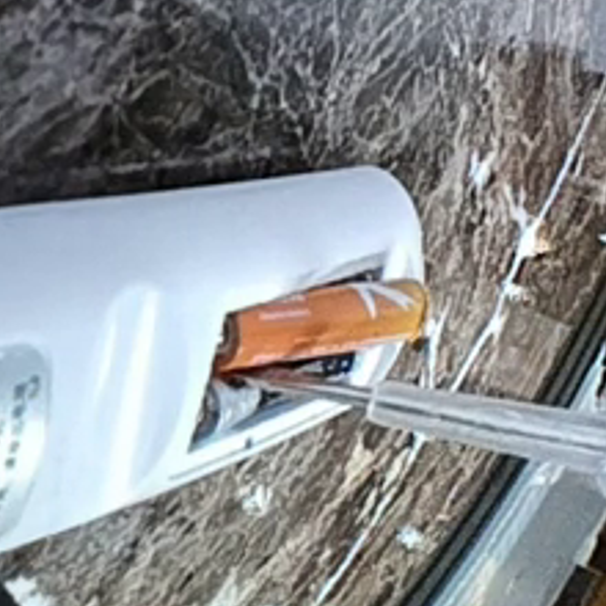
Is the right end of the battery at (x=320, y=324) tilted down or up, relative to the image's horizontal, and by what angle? up by 12°
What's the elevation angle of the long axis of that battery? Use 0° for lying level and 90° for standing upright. 10°
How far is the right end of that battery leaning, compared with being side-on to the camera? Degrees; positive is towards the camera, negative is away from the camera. -50
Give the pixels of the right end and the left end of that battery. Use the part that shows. (x=427, y=299) and (x=213, y=346)
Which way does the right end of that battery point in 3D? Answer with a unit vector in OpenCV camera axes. [0.66, -0.10, 0.75]
